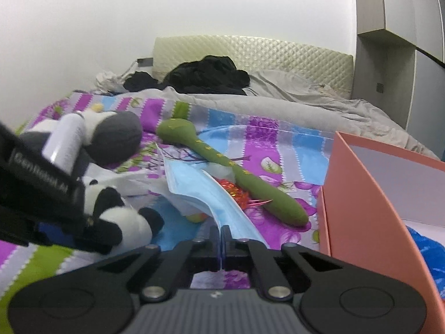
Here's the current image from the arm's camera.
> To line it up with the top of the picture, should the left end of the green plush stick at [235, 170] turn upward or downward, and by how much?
turn it down by 36°
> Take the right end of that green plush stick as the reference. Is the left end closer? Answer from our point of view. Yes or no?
no
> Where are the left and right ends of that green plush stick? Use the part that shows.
[163, 119] and [306, 223]
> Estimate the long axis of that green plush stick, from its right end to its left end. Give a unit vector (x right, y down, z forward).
(-0.55, -0.41, 0.73)
